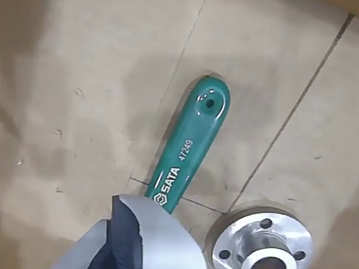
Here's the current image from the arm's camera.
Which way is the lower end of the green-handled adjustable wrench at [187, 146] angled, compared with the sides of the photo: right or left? left
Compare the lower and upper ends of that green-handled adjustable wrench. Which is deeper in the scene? the lower end
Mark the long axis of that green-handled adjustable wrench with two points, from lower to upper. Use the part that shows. [158, 207] and [219, 78]
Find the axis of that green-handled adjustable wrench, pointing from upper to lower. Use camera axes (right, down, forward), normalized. [-0.40, 0.90, 0.18]
